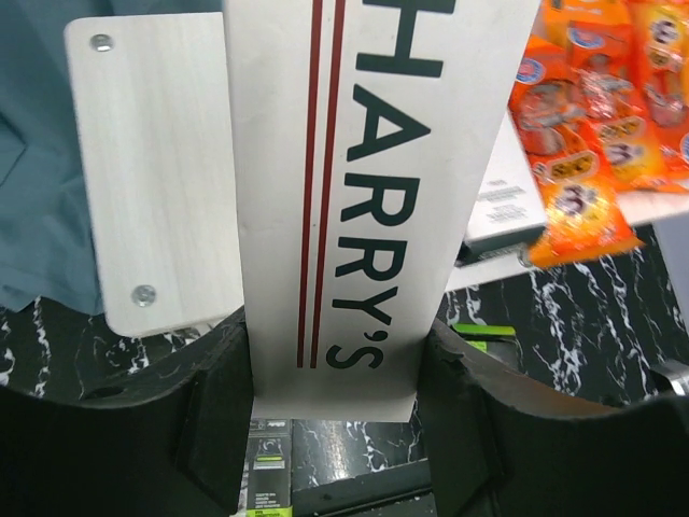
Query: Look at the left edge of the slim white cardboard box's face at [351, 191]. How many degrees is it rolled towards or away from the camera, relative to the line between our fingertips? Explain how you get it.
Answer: Normal (right, down, forward): x=0.02, y=0.57, z=-0.82
Line between the fingertips: x=1.00, y=0.01, z=0.00
Result: 1° towards
